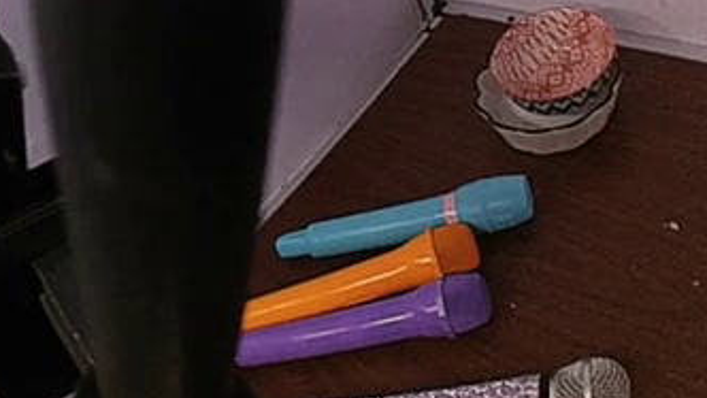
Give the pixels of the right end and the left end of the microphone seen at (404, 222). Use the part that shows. (531, 190) and (276, 249)
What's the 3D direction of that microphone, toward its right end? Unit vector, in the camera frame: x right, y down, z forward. (0.90, -0.21, -0.39)
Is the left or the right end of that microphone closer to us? The right end.
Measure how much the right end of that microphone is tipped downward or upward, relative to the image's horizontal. 13 deg upward.
